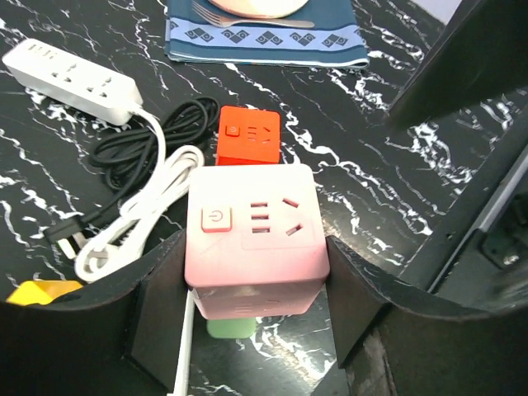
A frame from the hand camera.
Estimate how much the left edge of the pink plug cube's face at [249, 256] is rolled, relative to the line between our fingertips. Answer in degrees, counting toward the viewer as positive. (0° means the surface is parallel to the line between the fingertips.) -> 2
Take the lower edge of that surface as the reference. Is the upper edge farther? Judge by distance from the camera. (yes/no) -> yes
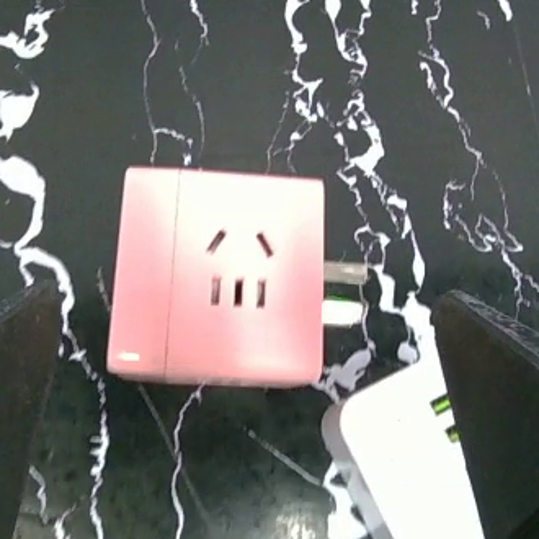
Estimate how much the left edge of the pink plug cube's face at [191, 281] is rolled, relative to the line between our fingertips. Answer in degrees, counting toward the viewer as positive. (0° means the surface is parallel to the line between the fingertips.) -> 5
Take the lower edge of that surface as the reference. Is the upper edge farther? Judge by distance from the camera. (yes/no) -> yes
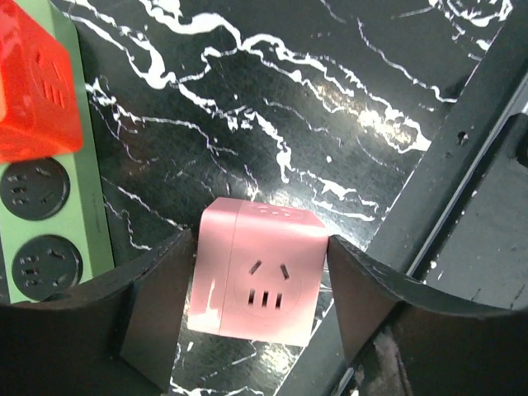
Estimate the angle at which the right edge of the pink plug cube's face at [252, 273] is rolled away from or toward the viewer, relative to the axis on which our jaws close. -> away by 2 degrees
